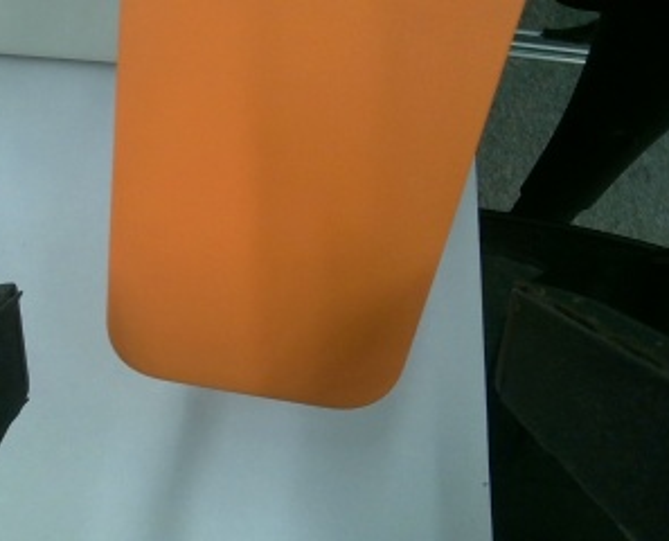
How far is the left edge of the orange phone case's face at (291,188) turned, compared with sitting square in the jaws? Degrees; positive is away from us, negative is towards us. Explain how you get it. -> Normal (right, down, forward): [0.14, 0.37, -0.92]
Line between the fingertips: [0.97, 0.00, 0.25]
Result: 5
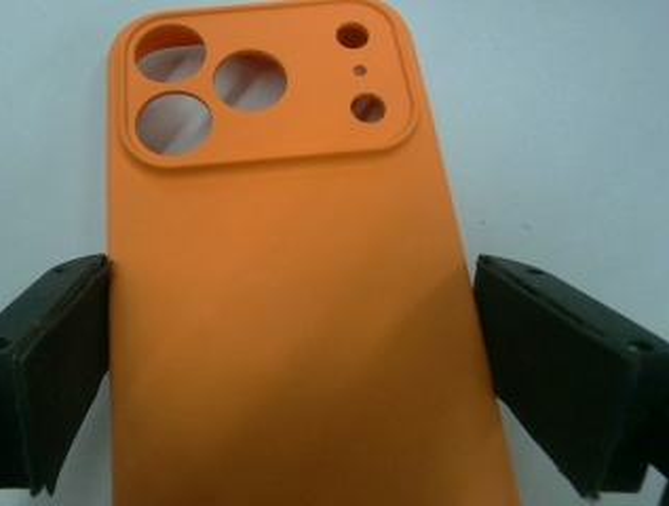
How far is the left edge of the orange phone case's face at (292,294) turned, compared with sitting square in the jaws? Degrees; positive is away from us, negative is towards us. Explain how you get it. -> Normal (right, down, forward): [0.17, -0.26, -0.95]
Line between the fingertips: [0.98, 0.00, 0.20]
Result: 1
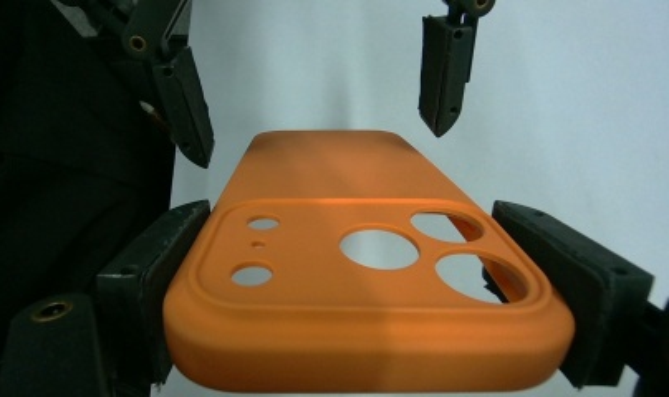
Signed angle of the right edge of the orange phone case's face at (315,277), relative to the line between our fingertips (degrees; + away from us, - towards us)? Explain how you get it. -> Normal (right, down, forward): [0.03, -0.86, -0.50]
Line between the fingertips: [1.00, 0.01, 0.05]
Result: 0
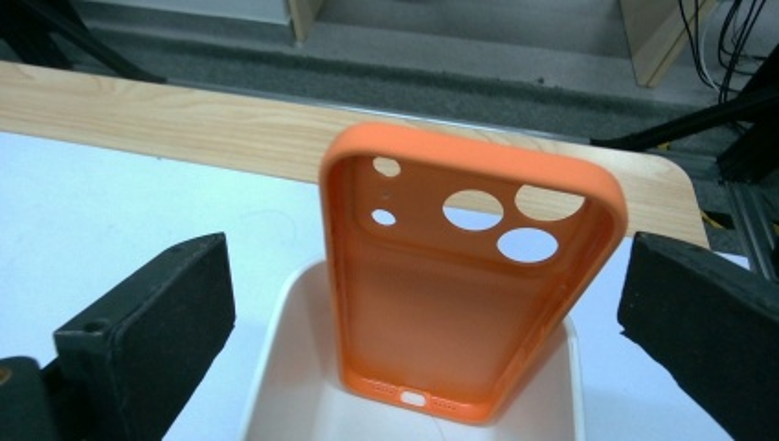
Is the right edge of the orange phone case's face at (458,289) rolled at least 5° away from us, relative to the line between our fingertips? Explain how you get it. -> Normal (right, down, forward): [-0.23, 0.67, -0.71]
Line between the fingertips: [1.00, 0.01, 0.01]
Result: no
